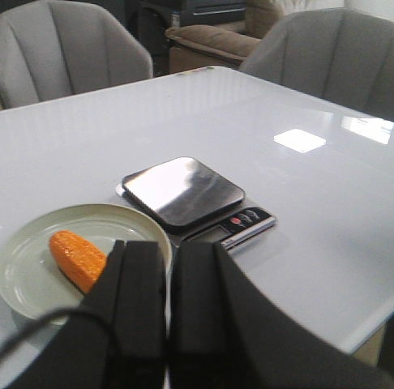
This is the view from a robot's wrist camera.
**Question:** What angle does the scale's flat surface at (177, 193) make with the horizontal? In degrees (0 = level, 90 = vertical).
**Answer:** 1°

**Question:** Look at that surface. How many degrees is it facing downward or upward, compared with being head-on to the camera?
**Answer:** up by 56°

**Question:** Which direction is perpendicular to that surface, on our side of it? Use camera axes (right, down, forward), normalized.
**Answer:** (0.07, -0.83, -0.56)

